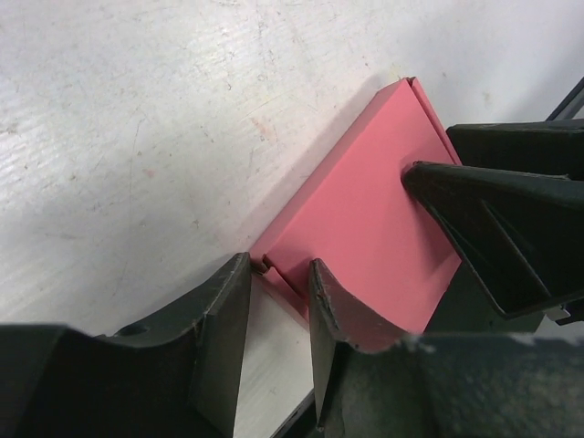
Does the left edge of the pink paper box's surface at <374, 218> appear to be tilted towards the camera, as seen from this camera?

Yep.

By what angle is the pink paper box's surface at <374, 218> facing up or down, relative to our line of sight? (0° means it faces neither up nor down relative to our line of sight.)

0 deg.

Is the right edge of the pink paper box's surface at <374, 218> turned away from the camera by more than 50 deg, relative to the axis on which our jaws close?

Nope.

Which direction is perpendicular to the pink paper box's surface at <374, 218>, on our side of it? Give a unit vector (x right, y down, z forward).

x=0.51, y=0.01, z=-0.86

